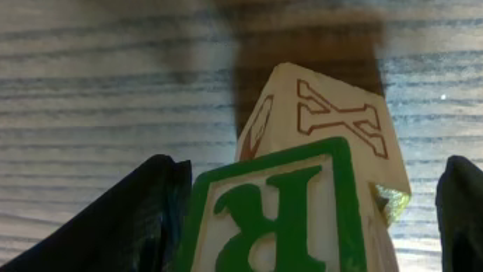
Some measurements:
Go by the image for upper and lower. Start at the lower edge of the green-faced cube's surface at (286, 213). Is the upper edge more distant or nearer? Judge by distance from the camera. more distant
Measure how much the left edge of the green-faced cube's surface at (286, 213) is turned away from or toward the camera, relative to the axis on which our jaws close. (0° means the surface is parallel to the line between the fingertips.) 19° away
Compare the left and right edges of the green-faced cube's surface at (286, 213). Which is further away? left
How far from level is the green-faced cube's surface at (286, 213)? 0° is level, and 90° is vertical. 89°
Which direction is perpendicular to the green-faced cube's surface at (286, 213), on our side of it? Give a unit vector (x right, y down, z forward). [-0.39, -0.69, -0.61]
